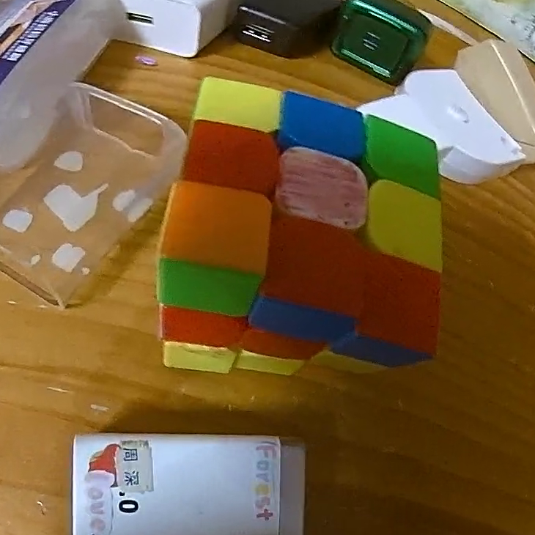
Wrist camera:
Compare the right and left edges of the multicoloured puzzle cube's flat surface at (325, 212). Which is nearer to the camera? The left edge.
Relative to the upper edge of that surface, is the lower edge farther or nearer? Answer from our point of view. Nearer.
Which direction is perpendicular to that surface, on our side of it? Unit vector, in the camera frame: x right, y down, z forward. [0.22, -0.39, -0.89]
